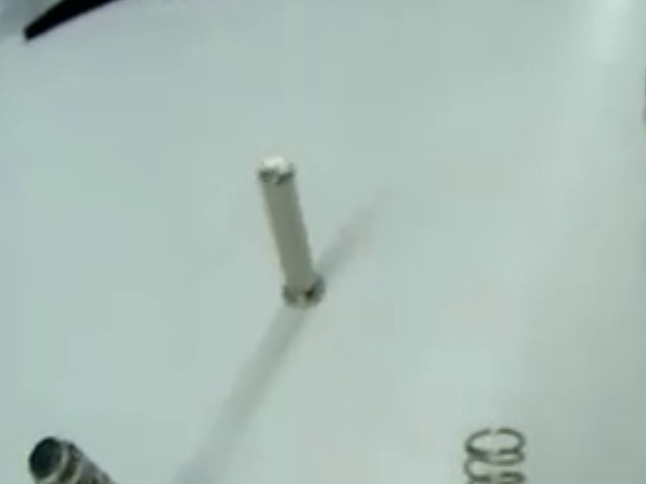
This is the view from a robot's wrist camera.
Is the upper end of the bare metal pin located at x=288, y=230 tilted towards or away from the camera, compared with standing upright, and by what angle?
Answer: 0°.
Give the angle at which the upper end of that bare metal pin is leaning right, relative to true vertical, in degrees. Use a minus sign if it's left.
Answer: 0
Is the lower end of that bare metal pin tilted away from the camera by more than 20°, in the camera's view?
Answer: Yes.
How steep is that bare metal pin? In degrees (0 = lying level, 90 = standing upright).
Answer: 90°.
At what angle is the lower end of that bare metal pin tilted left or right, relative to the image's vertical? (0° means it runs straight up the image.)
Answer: Right by 13°.
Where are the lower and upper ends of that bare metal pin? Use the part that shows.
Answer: x=306, y=303 and x=273, y=157
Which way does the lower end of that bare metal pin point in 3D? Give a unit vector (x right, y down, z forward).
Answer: x=0.14, y=0.76, z=0.64
